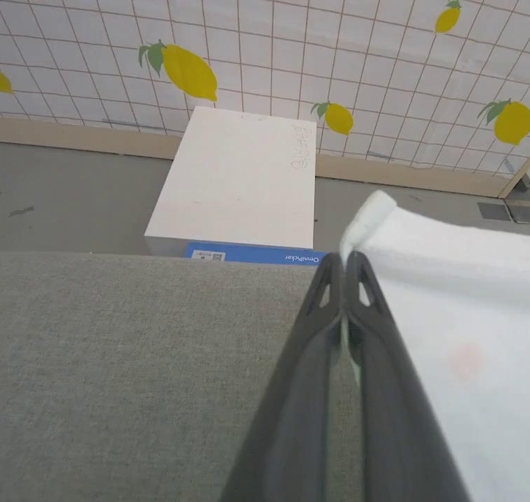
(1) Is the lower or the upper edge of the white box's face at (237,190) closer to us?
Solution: lower
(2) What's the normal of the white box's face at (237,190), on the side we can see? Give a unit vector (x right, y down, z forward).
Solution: x=-0.01, y=-0.54, z=-0.84
